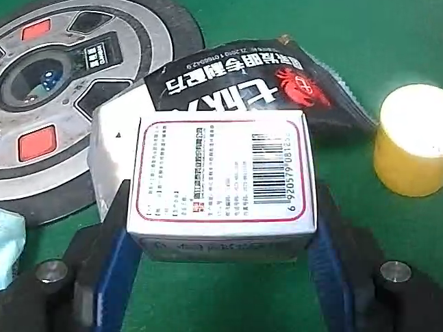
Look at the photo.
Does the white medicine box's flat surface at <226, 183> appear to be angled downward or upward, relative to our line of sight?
upward
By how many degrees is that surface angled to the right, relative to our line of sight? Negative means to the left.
-3
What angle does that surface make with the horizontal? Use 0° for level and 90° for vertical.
11°
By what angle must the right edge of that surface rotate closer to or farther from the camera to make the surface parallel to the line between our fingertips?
turn it farther from the camera by 3°
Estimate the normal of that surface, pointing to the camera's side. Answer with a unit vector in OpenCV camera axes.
(-0.05, -0.42, -0.90)
